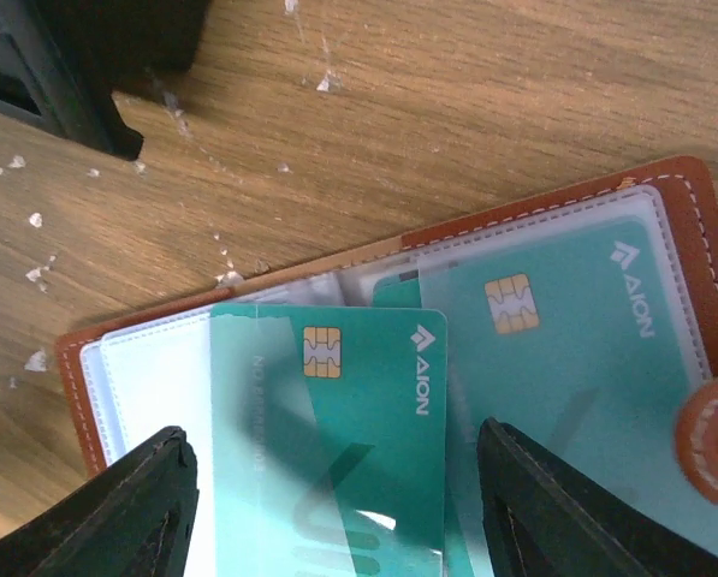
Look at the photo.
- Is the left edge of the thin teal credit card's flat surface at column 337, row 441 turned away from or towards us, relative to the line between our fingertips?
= Away.
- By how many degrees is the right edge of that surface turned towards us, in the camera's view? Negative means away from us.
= 18
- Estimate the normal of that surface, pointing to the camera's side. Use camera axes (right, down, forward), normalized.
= (-0.24, 0.06, -0.97)
